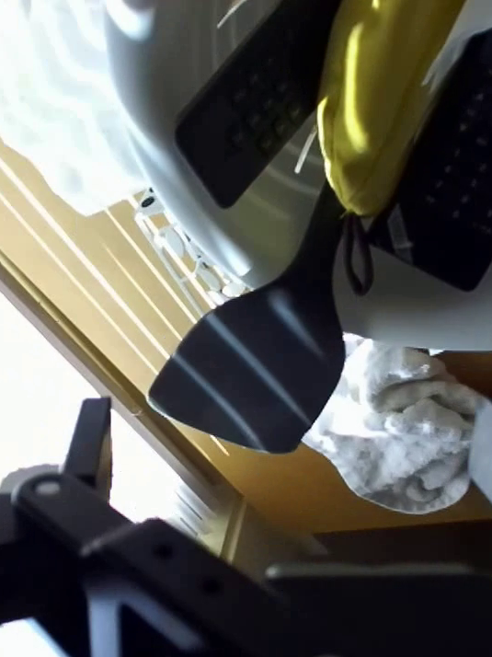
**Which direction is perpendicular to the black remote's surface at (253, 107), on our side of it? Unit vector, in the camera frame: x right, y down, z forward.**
x=0.57, y=0.33, z=-0.76

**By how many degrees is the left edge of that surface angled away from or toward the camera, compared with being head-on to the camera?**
35° toward

